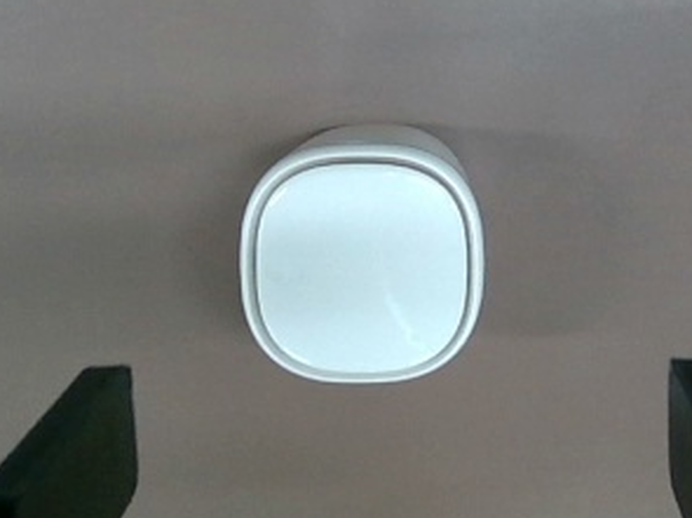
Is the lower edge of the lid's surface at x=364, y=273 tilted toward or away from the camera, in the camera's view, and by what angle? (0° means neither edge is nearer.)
15° away

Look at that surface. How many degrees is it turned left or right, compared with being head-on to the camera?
5° left

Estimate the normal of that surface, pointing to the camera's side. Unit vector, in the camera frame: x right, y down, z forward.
[-0.10, 0.25, -0.96]

